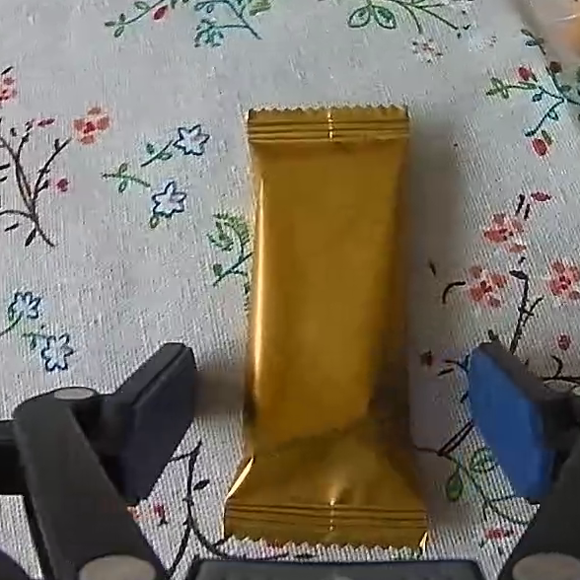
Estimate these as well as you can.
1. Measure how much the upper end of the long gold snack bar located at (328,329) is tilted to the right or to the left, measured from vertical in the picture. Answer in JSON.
{"direction": "left", "degrees": 1}
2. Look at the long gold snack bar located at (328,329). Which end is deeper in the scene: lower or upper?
Upper
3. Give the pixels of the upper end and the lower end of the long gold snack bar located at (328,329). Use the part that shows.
(325,106) and (330,550)
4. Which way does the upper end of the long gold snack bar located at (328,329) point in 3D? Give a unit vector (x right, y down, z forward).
[0.01, -0.97, 0.24]
